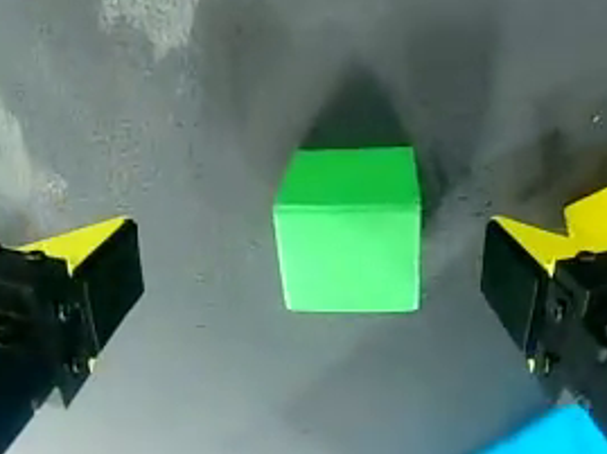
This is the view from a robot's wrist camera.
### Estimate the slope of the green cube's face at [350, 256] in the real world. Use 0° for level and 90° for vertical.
2°.

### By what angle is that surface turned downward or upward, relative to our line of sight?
Downward by 34°.

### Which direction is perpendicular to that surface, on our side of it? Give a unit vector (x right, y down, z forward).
x=-0.20, y=0.50, z=-0.84

